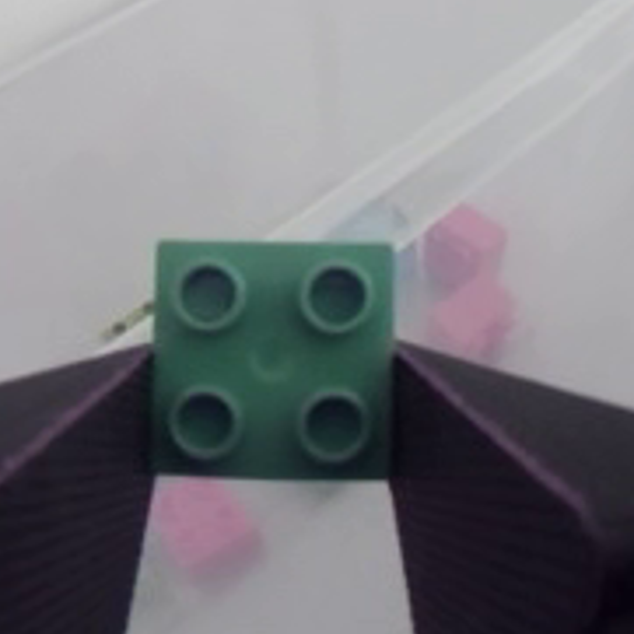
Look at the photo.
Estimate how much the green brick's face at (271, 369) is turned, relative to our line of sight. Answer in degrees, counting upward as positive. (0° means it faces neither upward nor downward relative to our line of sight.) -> -5
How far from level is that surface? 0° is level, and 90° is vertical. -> 39 deg
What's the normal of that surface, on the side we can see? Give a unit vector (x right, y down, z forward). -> [0.02, 0.03, -1.00]
